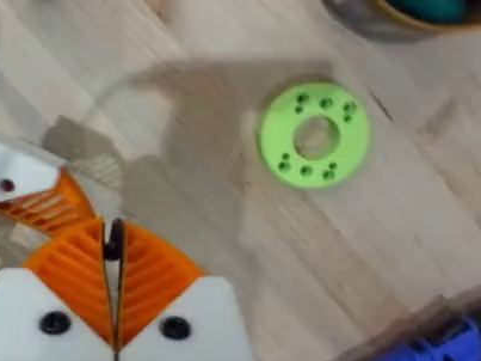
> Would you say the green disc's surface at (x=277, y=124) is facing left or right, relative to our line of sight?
Right
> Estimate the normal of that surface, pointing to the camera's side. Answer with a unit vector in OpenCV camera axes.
(0.16, 0.20, -0.97)
